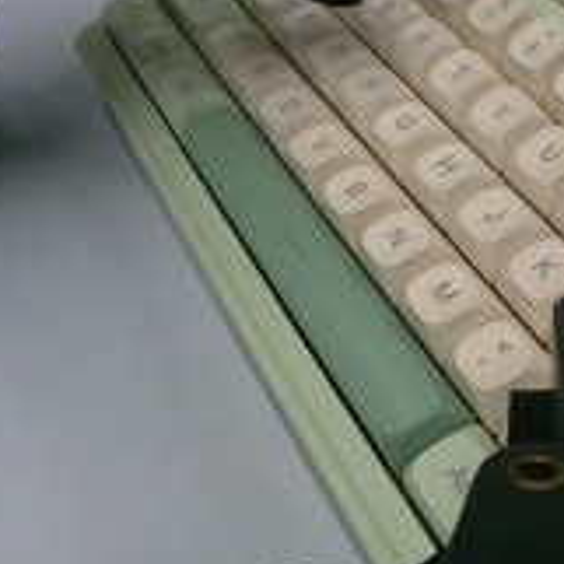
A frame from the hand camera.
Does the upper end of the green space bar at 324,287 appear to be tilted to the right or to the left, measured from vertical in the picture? To the left
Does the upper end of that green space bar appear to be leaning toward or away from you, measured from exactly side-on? Away from me
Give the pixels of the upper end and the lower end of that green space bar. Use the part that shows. 202,112 and 436,448
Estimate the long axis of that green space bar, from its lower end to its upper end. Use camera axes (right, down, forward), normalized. x=-0.38, y=-0.62, z=0.69
